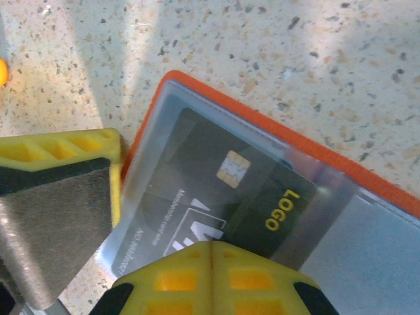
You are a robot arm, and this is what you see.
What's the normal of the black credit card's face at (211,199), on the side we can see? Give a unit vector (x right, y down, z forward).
[-0.43, 0.09, -0.90]

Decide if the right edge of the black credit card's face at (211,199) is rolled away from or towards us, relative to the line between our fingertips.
towards

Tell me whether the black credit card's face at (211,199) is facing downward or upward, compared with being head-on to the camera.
down

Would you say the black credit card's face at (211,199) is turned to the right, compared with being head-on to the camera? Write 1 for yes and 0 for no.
0

